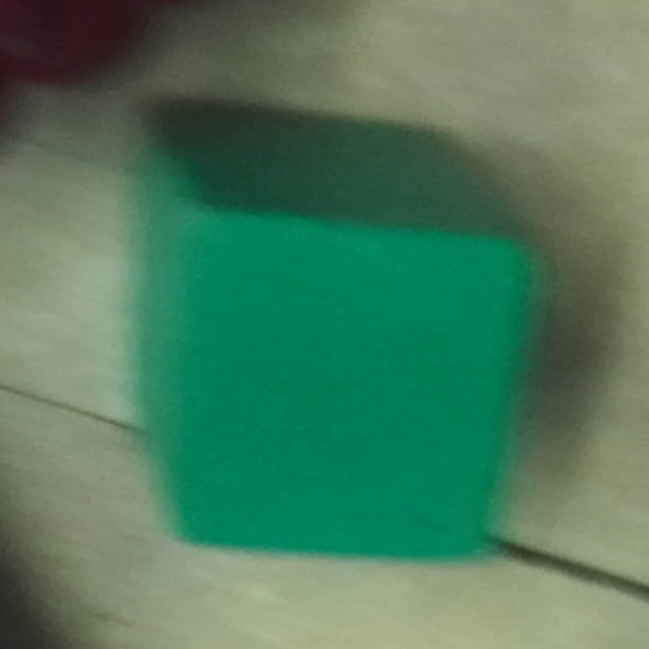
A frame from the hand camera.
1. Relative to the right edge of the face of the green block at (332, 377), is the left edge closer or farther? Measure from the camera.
closer
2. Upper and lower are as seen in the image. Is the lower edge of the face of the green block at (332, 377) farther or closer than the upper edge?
farther
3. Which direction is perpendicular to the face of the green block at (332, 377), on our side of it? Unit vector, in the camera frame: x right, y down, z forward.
(0.16, 0.29, -0.94)
